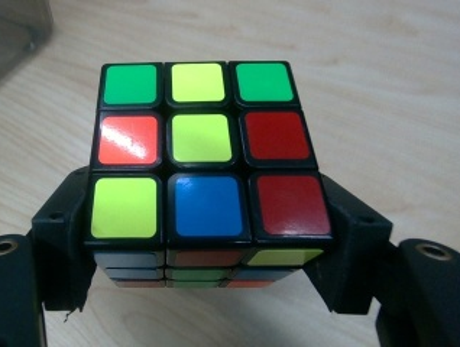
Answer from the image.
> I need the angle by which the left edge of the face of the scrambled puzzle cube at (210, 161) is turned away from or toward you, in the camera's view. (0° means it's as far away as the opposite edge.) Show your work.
Normal (right, down, forward): (0.16, -0.46, -0.87)
Result: 7° toward
